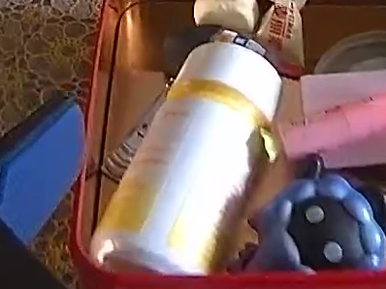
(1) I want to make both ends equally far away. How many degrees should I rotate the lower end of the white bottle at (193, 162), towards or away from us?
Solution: turn it away from us by 32 deg
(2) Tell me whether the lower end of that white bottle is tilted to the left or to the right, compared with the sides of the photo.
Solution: left
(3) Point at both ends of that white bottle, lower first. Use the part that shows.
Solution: (139, 284) and (246, 39)
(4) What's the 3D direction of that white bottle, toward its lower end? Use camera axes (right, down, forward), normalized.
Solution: x=-0.34, y=0.77, z=-0.53
